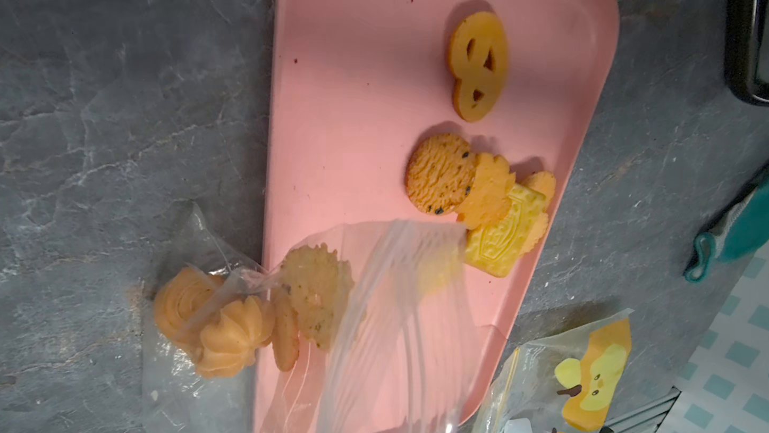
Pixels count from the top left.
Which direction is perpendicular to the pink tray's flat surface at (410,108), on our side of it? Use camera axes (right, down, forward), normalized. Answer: [0.56, 0.25, -0.79]
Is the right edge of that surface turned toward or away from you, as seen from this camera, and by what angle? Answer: 38 degrees away.
